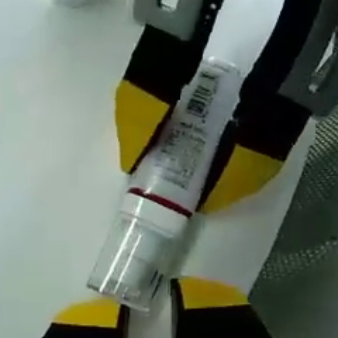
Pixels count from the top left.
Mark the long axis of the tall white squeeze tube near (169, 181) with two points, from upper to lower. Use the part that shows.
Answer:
(220, 59) and (114, 299)
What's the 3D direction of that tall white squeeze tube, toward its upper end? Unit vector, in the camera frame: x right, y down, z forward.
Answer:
[0.39, -0.87, 0.30]
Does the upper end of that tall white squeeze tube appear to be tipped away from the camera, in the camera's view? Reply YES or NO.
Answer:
YES
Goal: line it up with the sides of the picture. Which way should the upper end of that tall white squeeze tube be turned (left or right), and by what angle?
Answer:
Turn it left by 24 degrees
